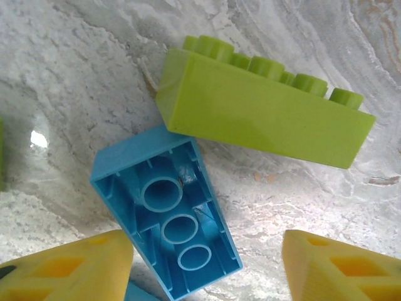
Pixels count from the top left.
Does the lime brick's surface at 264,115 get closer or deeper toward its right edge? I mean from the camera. Deeper.
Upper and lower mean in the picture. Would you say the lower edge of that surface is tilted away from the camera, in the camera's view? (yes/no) Yes.
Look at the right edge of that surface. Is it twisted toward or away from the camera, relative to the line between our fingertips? Away.
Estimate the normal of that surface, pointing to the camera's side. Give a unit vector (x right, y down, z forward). x=0.25, y=0.40, z=-0.88
